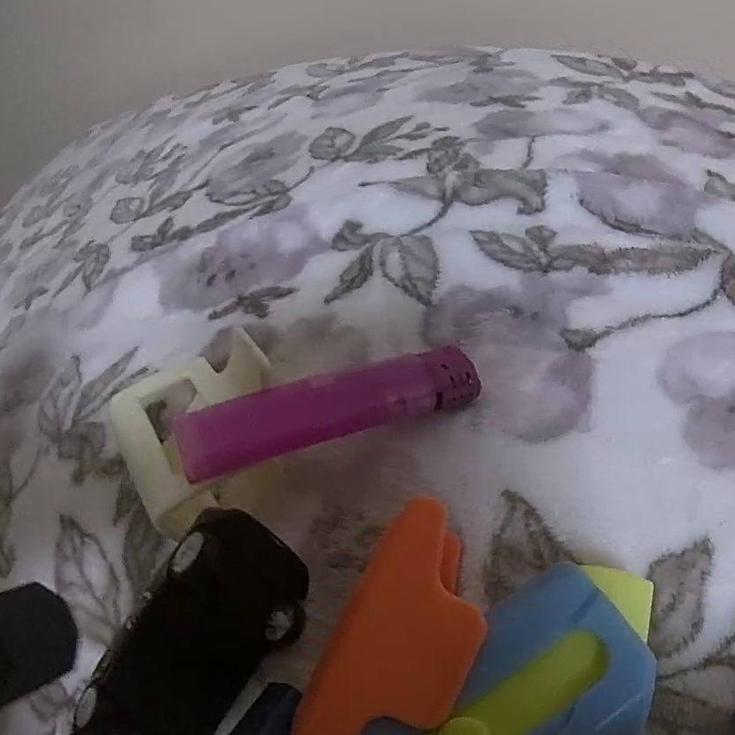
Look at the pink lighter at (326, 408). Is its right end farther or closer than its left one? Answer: Farther.
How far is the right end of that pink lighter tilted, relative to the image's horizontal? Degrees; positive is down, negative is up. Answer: -16
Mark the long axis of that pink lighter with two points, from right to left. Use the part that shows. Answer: (477, 370) and (178, 455)
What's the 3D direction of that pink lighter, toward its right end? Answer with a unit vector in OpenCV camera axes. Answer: (0.92, -0.21, 0.32)
